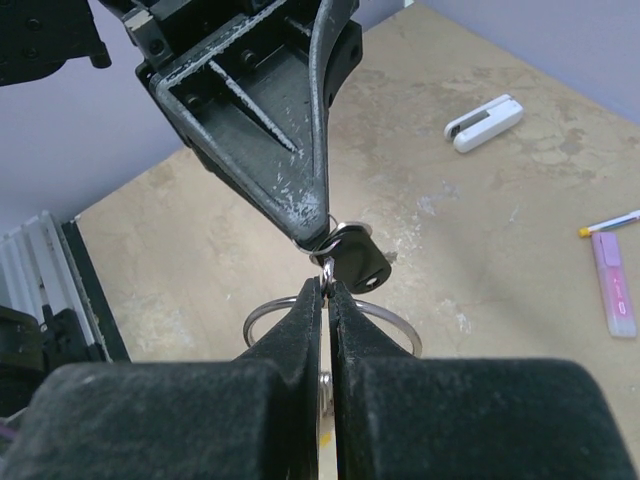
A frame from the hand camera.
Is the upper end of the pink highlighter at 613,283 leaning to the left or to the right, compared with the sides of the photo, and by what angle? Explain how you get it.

Ends: upper 604,232; lower 622,337
Result: 10° left

